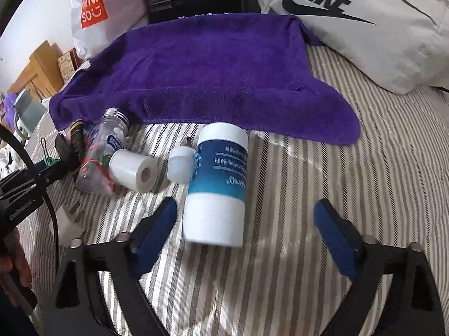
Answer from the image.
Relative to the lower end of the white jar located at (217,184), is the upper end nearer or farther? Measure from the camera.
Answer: Farther
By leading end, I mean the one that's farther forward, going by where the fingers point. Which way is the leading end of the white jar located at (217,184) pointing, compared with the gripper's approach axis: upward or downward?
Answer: Upward
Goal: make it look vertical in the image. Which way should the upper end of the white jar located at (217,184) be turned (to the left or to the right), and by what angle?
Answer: Turn it 5 degrees to the left
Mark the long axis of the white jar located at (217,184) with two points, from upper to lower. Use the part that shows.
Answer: (224,122) and (212,246)
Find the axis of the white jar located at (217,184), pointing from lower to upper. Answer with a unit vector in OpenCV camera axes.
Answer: (0.08, -0.91, 0.41)
